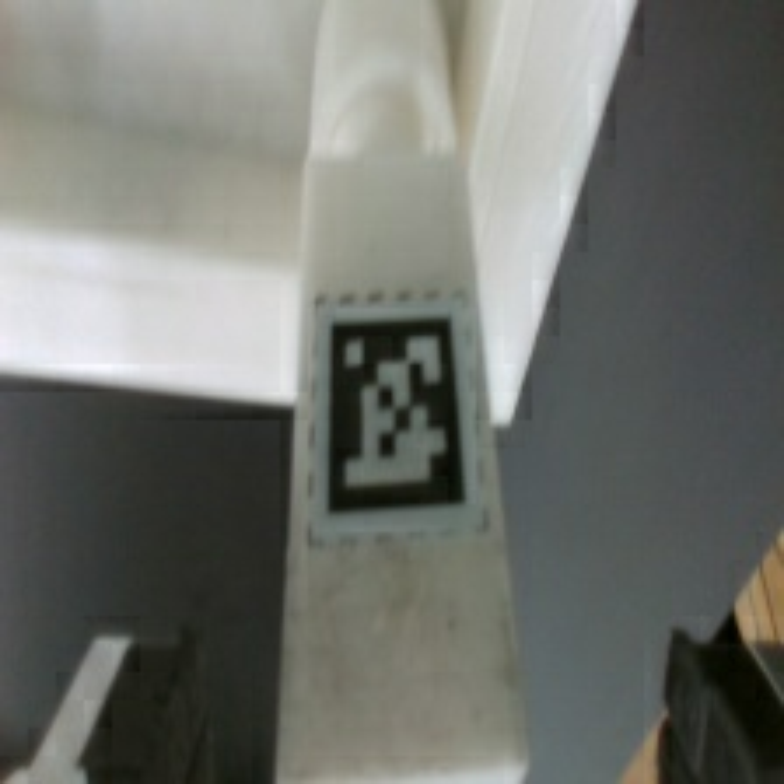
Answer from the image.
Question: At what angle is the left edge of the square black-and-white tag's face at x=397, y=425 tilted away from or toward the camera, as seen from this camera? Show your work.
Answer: Normal (right, down, forward): (0.02, -0.57, -0.82)
Result: toward by 2°

